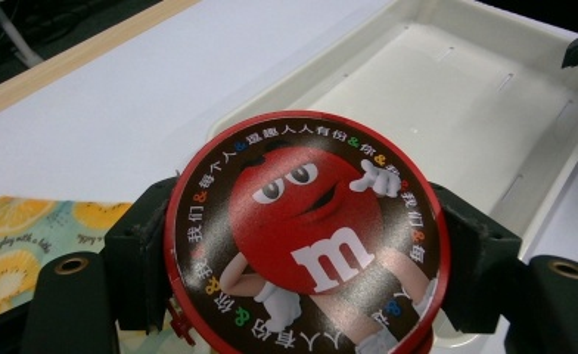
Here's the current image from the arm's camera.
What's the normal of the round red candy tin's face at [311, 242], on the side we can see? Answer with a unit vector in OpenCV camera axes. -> (0.11, -0.41, -0.90)
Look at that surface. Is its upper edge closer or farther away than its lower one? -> farther away
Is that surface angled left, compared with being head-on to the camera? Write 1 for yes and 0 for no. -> 0
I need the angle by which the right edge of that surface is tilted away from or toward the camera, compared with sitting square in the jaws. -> away by 3°
